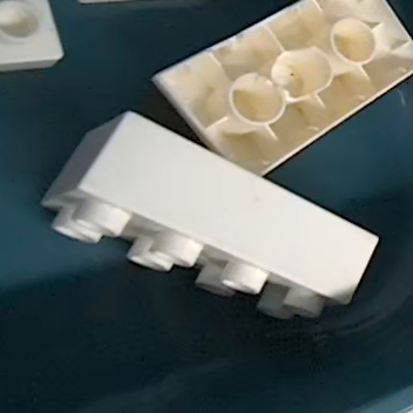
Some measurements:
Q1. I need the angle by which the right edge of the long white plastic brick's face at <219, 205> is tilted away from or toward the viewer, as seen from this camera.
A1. 16° away

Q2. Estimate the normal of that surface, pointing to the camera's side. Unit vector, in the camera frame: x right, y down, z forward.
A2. x=0.27, y=-0.06, z=-0.96

